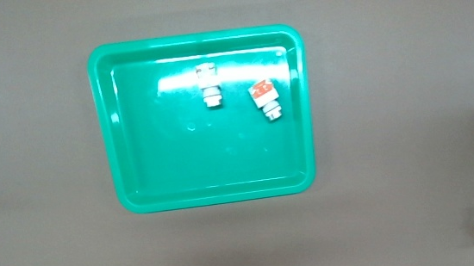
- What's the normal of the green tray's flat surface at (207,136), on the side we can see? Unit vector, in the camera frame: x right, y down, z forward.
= x=-0.02, y=0.02, z=-1.00
